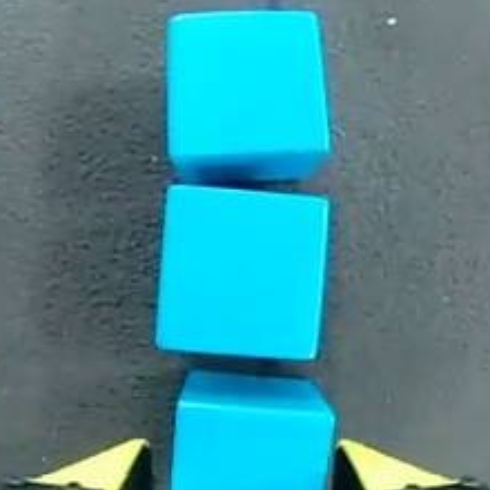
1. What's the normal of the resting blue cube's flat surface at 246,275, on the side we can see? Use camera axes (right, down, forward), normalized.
(0.04, -0.05, -1.00)
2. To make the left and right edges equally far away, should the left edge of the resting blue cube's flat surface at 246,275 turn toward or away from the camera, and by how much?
turn it away from the camera by 3°
